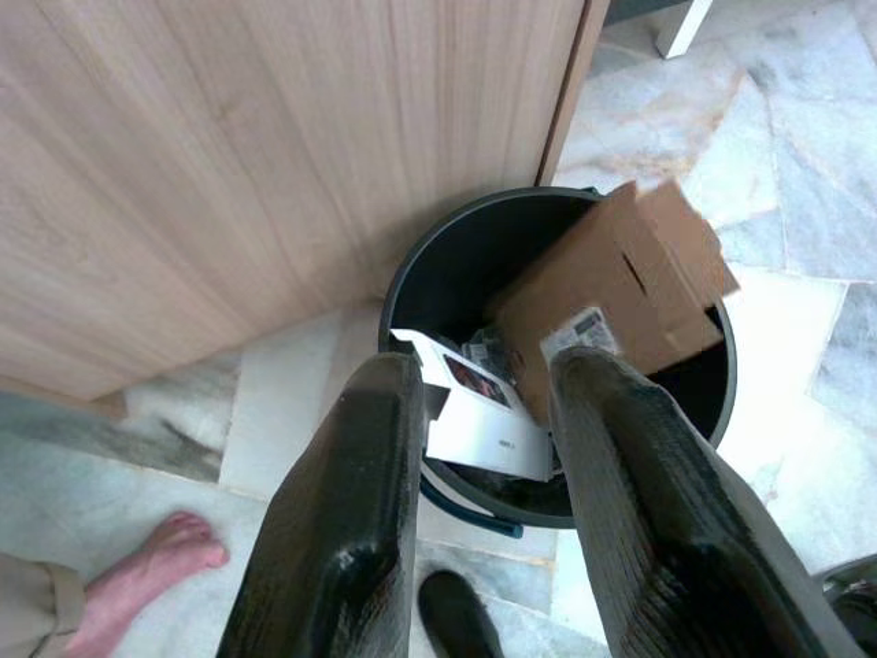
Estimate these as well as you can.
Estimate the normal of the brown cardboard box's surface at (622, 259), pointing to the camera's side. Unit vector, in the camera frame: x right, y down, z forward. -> (-0.75, 0.30, -0.59)
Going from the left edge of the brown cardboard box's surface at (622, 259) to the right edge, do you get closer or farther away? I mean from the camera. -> Closer
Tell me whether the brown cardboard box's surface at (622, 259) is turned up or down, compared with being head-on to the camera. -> Down
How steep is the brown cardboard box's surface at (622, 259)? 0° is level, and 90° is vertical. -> 65 deg
